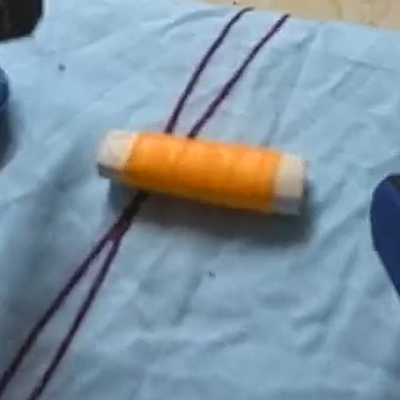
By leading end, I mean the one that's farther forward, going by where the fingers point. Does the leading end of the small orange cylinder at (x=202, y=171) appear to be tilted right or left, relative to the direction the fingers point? left
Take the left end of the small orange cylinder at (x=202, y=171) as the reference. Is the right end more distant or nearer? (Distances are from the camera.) nearer
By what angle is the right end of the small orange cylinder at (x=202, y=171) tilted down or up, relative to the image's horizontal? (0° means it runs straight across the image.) 10° down
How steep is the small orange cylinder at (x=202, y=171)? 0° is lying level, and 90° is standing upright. 0°
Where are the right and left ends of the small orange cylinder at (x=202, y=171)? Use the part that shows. (x=305, y=187) and (x=99, y=152)
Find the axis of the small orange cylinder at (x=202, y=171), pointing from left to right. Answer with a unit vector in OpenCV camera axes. [0.96, 0.18, -0.20]
